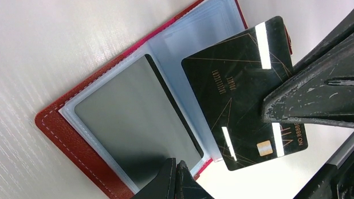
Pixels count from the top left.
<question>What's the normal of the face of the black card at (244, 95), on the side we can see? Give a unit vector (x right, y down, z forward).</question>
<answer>(-0.15, 0.32, -0.94)</answer>
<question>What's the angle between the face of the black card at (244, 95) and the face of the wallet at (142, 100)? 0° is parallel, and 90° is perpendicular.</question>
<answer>46°</answer>
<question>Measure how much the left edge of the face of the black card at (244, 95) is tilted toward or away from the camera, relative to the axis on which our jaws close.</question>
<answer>8° away</answer>
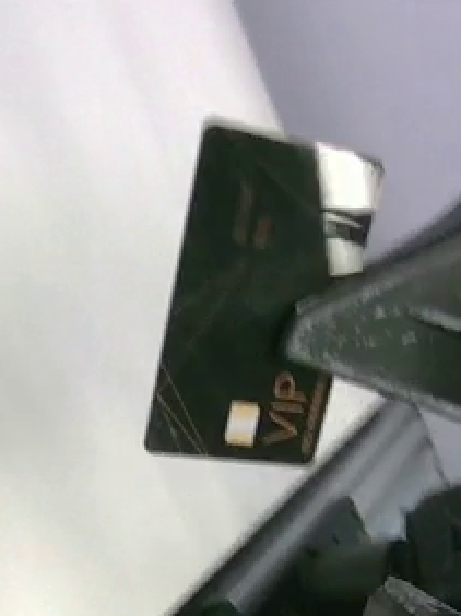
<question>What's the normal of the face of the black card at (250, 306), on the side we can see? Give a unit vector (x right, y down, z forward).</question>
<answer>(0.38, 0.10, -0.92)</answer>
